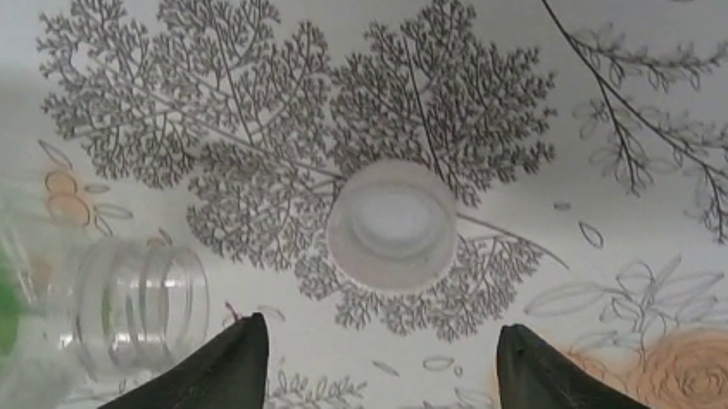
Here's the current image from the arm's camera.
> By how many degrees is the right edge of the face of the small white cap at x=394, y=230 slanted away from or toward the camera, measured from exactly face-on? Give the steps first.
Normal (right, down, forward): x=-0.11, y=0.46, z=-0.88
Result: toward the camera by 5 degrees
